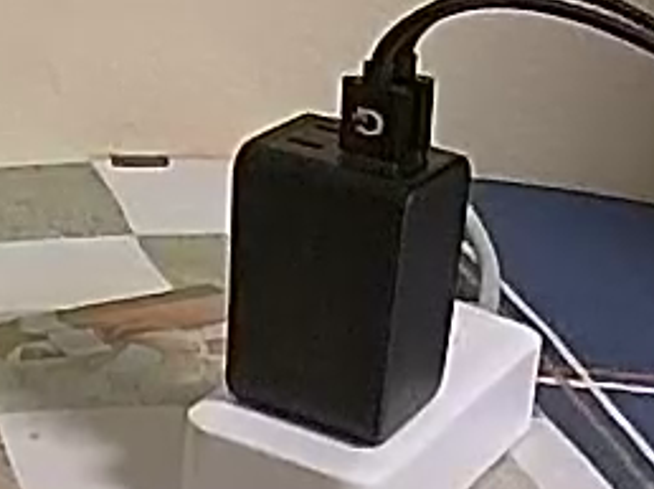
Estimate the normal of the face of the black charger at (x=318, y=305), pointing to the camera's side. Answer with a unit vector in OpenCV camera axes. (-0.37, 0.31, -0.87)
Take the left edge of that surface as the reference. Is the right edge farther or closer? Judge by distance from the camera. closer
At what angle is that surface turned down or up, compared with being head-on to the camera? down by 22 deg
